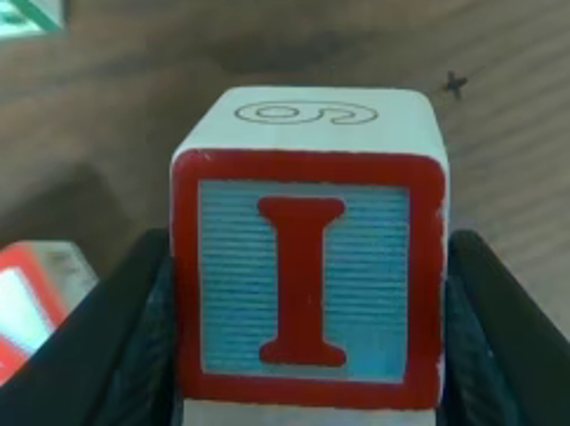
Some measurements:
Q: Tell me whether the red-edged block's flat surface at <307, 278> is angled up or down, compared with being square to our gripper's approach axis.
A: Up.
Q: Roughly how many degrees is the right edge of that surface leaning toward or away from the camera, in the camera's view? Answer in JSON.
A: {"direction": "toward", "degrees": 4}
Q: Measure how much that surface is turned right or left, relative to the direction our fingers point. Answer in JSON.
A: {"direction": "left", "degrees": 5}
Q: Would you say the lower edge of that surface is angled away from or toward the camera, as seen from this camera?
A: Away.
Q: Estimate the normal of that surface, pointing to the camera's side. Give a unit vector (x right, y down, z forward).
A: (-0.10, 0.33, -0.94)
